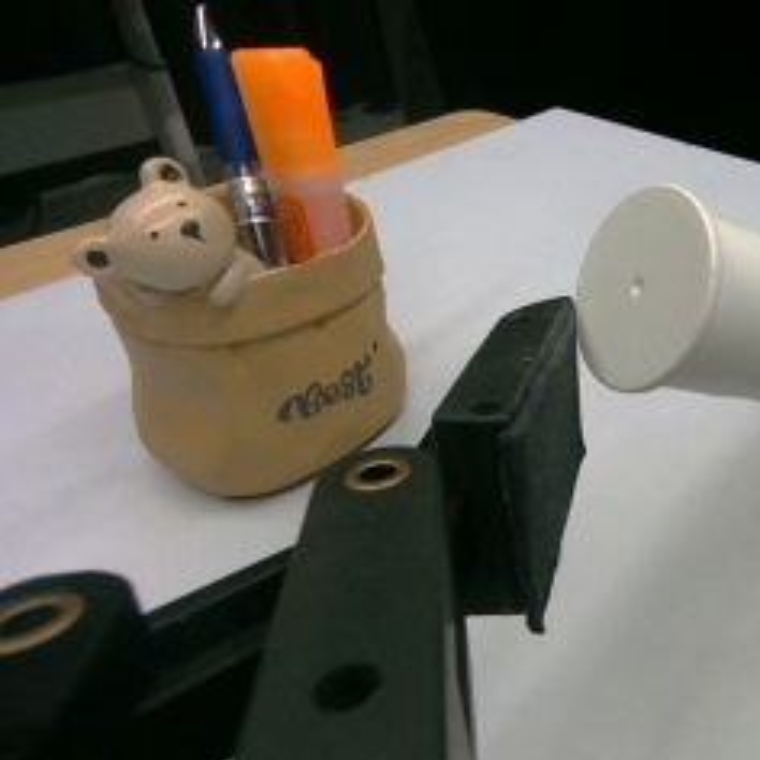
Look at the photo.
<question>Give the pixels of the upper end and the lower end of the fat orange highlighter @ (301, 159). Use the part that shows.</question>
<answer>(275, 49) and (324, 259)</answer>
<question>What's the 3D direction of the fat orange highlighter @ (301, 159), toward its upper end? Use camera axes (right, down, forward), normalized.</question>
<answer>x=-0.19, y=-0.92, z=-0.34</answer>
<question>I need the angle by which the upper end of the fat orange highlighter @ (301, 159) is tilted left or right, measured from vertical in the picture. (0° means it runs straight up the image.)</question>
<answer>Left by 13°</answer>
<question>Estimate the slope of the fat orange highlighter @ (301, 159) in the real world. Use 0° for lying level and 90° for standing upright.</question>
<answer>74°</answer>
